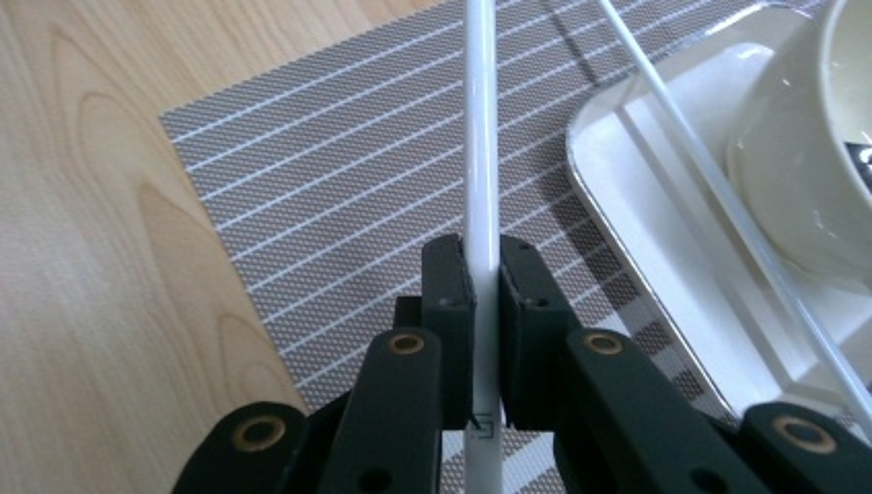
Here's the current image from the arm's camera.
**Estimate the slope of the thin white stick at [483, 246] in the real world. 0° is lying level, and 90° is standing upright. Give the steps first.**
Ends: lower [488, 493]; upper [477, 0]
Axis, upper to lower (right, down, forward): x=0.01, y=0.99, z=-0.15
Up: x=0.13, y=-0.21, z=-0.97
Result: 4°

